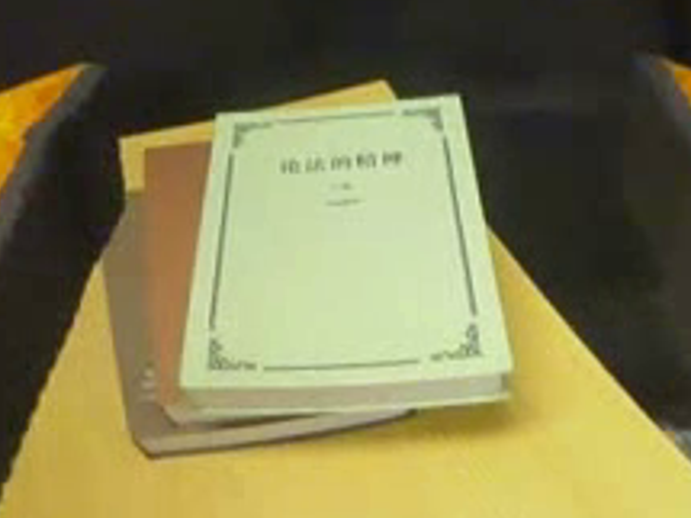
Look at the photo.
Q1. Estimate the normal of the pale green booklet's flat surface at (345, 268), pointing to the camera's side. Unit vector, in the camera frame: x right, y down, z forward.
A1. [-0.20, -0.55, -0.81]

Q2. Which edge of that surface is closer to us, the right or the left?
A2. right

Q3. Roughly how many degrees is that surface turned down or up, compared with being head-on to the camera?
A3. 34° up

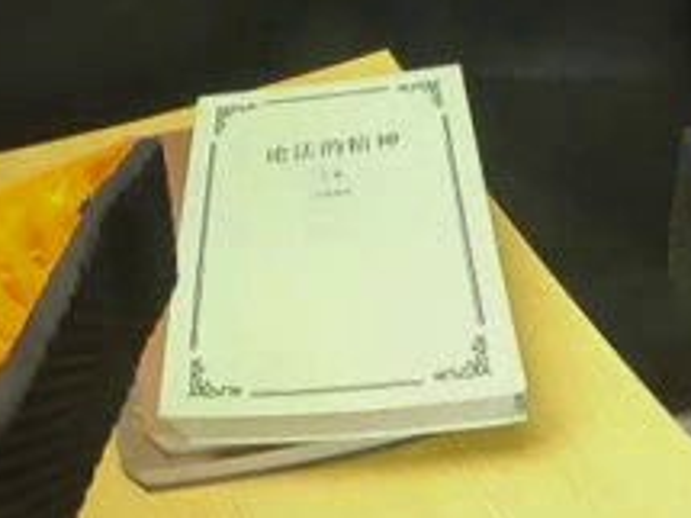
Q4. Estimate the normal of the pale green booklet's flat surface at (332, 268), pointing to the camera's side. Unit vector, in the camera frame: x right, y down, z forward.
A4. [-0.26, -0.52, -0.82]

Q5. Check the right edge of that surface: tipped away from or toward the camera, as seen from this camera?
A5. toward

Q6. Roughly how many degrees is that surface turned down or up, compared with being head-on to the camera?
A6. 32° up

